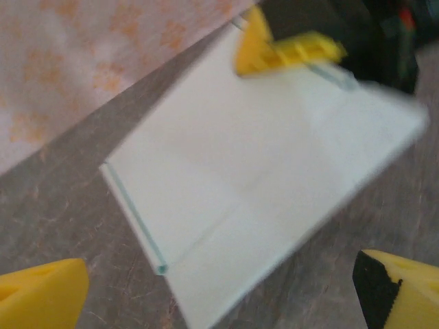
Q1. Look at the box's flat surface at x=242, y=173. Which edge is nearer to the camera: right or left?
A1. The right edge

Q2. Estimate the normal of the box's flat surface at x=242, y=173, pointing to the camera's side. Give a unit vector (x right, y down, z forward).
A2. x=-0.45, y=-0.33, z=-0.83

